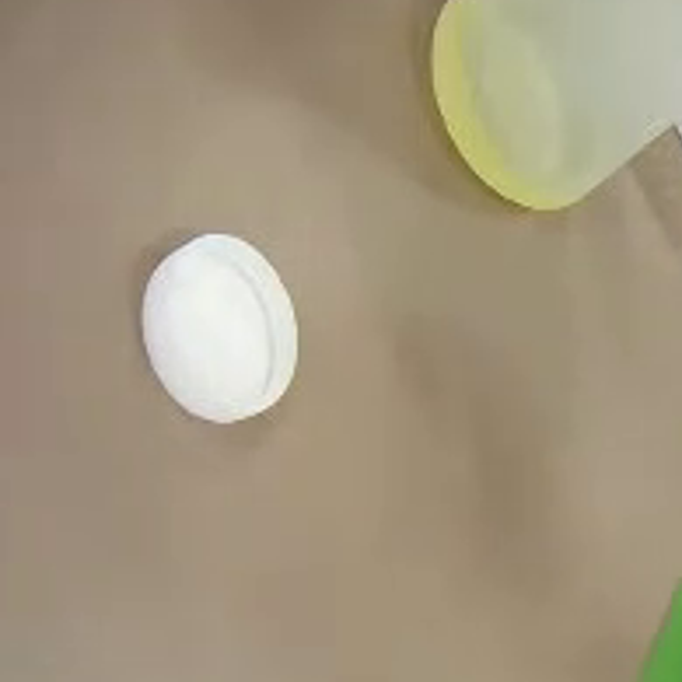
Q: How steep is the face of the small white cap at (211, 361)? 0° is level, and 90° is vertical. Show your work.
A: Normal (right, down, forward): x=0.67, y=-0.24, z=-0.71
Up: x=0.66, y=-0.27, z=-0.69
Result: 2 degrees
